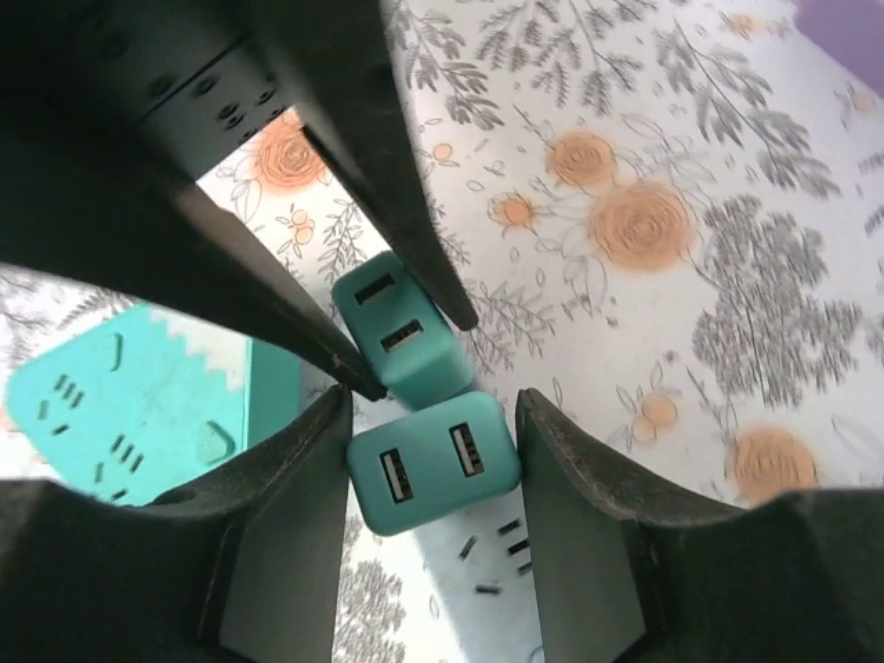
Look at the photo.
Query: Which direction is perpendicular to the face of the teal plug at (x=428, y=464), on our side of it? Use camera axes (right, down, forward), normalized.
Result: [-0.02, -0.12, -0.99]
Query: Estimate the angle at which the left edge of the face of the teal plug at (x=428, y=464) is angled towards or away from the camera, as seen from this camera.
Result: Away by 3°
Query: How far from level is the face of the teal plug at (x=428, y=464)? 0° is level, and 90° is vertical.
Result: 15°
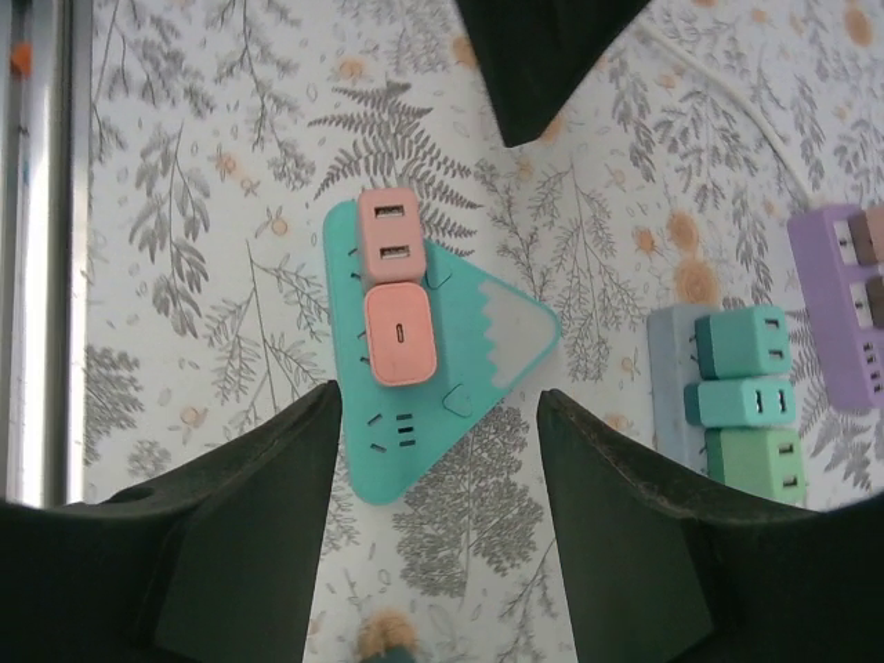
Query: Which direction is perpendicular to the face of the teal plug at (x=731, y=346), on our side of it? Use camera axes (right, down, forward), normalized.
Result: [-0.93, -0.07, -0.37]
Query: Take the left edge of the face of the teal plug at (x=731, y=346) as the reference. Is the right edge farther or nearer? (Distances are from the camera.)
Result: Nearer
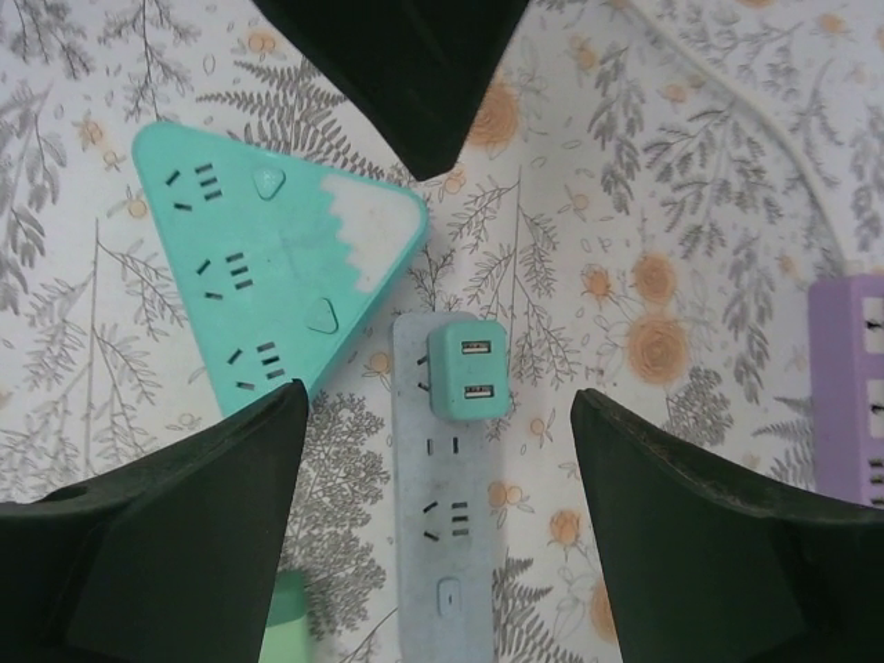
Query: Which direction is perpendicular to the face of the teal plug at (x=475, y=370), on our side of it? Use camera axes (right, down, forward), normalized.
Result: [0.22, -0.10, -0.97]
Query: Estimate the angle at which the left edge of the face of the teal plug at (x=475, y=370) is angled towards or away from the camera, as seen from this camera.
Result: Towards by 16°
